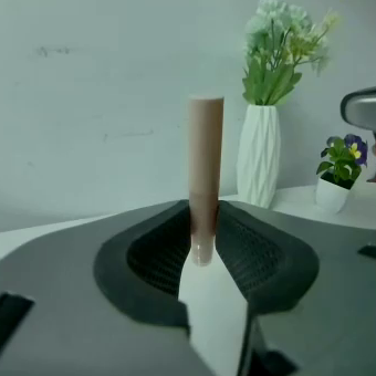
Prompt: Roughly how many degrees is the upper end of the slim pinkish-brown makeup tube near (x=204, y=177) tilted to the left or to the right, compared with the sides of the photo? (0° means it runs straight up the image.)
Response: 1° right

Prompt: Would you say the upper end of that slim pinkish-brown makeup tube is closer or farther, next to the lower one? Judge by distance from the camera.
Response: closer

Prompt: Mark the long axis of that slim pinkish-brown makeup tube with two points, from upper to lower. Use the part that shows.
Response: (x=204, y=97) and (x=203, y=264)

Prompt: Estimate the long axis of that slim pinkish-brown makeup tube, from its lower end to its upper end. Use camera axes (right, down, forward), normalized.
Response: x=-0.03, y=-0.79, z=-0.61

